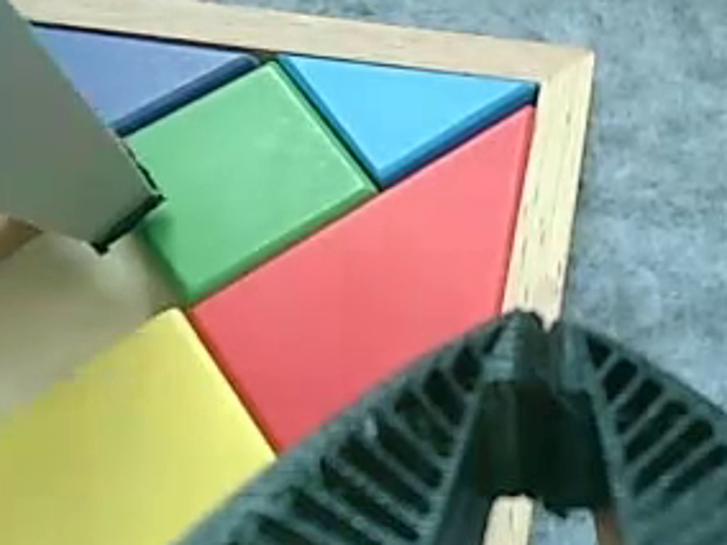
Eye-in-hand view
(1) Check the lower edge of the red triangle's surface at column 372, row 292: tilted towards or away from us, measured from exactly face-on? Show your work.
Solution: Normal (right, down, forward): [-0.10, -0.45, -0.89]
Result: towards us
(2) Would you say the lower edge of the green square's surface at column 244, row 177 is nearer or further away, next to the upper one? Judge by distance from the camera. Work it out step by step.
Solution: Normal (right, down, forward): [-0.11, -0.47, -0.88]
Result: nearer
